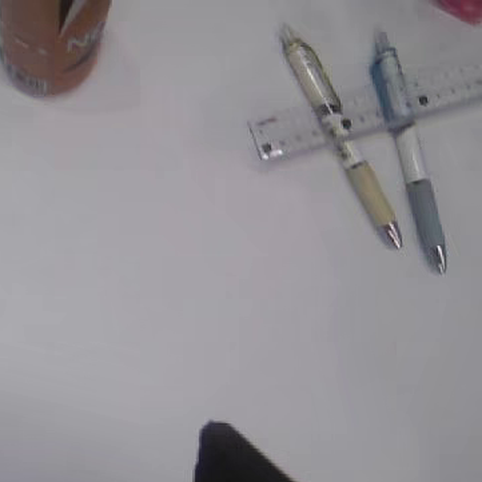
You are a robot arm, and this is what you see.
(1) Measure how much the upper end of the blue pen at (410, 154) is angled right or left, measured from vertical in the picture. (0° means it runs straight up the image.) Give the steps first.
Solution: Ends: upper (377, 33); lower (442, 273)
Result: 15 degrees left
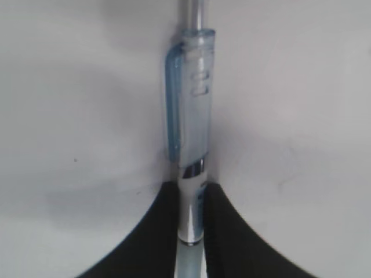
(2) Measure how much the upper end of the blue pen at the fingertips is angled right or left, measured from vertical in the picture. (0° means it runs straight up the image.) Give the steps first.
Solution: Ends: upper (189, 0); lower (192, 244)
Result: 1 degree left
